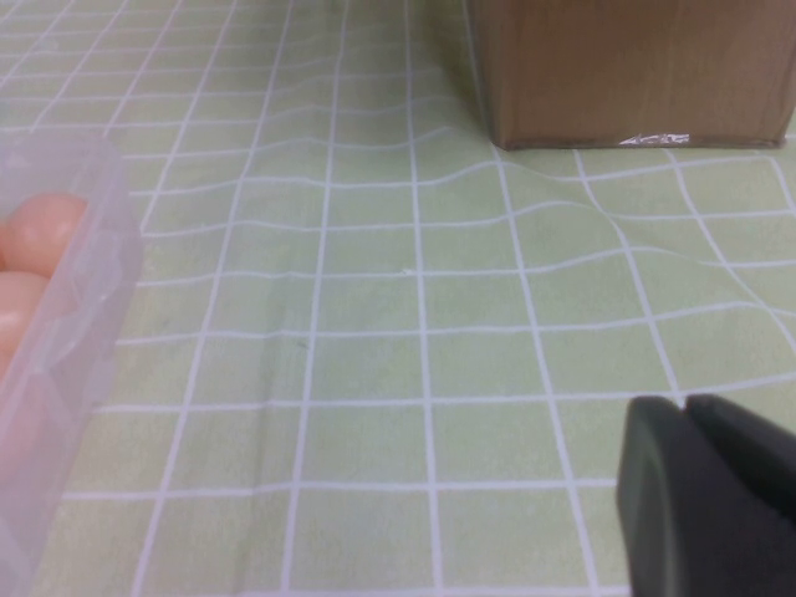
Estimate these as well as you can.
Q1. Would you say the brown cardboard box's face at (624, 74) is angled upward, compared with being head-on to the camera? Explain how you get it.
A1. Normal (right, down, forward): x=-0.07, y=0.65, z=-0.76
Result: No.

